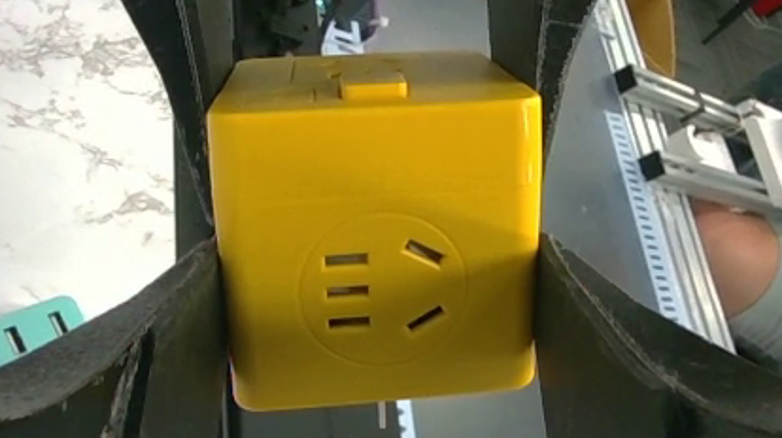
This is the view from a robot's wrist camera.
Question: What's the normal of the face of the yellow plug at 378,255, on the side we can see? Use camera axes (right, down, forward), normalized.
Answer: [0.09, 0.37, -0.92]

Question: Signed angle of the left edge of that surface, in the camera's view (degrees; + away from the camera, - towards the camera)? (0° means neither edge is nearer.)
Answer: -5

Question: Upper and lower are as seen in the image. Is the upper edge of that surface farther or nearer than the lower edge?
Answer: Nearer.

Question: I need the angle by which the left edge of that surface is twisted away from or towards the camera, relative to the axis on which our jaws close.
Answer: 5 degrees towards.

